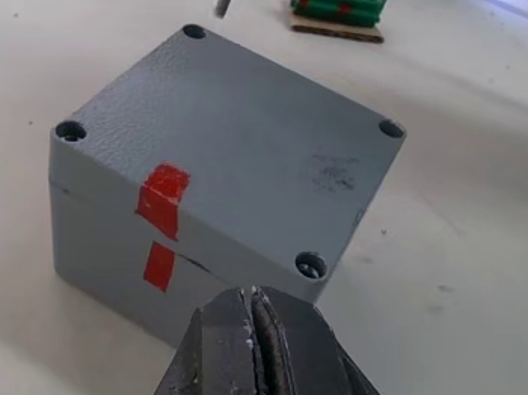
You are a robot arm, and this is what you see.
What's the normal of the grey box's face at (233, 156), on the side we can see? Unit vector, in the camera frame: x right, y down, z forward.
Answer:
x=0.26, y=-0.67, z=-0.69
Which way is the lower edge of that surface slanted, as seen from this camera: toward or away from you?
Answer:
Toward
